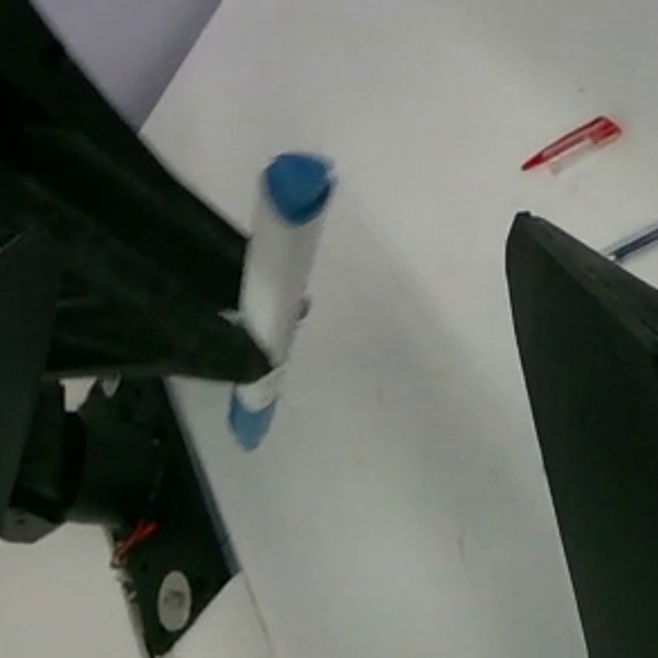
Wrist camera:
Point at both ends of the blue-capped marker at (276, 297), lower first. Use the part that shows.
(253, 449) and (298, 152)
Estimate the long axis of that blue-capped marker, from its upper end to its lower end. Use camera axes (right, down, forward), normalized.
(-0.12, 0.48, 0.87)
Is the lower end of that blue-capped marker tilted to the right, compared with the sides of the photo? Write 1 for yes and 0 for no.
0
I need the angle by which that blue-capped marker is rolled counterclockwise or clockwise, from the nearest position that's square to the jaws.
7° CW
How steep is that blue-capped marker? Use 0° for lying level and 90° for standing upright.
35°
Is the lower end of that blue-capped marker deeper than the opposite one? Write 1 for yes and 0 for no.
1
